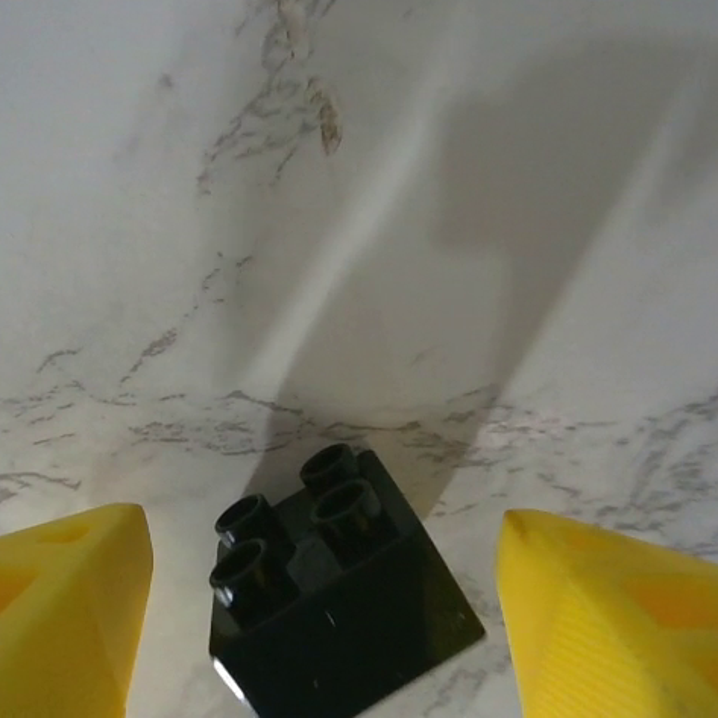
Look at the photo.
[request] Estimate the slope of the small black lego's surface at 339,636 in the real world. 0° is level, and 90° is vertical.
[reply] 6 deg
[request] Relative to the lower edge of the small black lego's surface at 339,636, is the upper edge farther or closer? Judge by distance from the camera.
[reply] closer
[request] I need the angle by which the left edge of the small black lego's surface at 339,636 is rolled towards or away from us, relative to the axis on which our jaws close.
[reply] 6 deg towards
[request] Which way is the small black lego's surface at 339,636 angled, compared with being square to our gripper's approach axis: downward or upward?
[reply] up
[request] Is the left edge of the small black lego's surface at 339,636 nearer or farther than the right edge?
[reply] nearer
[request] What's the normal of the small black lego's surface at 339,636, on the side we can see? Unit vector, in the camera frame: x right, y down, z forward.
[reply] [0.16, 0.08, -0.98]
